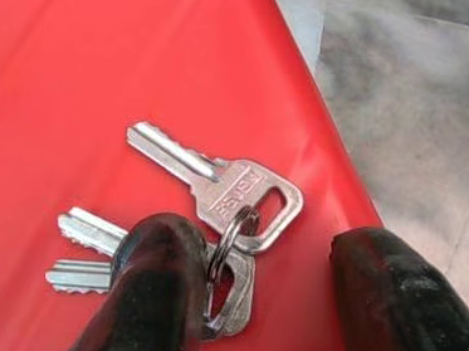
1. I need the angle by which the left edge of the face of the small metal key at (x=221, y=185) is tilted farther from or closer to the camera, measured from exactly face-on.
farther by 12 deg
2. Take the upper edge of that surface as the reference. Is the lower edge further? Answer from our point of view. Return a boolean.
false
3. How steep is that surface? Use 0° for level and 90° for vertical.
12 deg
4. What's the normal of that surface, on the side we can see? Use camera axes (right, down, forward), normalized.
(-0.14, -0.61, -0.78)
